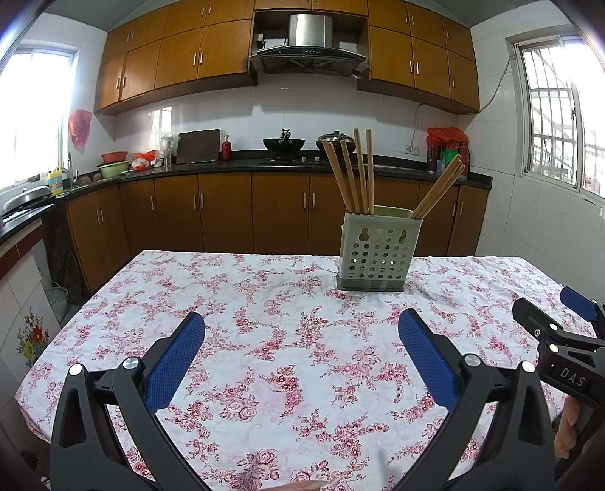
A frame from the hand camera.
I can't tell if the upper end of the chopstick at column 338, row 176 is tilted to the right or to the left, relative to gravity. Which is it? left
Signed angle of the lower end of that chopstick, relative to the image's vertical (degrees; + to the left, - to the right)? -19
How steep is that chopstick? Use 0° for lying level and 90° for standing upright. 58°
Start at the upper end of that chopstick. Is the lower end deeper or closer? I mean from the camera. deeper
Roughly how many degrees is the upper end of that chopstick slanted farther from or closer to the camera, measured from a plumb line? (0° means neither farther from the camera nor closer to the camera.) 25° closer
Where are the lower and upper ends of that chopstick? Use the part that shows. column 350, row 213 and column 325, row 139
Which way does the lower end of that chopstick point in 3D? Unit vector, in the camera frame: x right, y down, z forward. x=0.36, y=0.66, z=0.66
